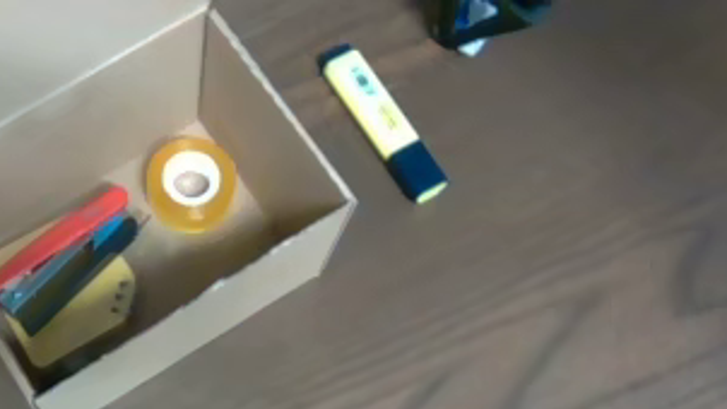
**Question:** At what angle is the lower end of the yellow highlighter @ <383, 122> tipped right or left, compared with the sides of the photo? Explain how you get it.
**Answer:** Ends: lower <434, 196>; upper <331, 47>
Result: 35 degrees right.

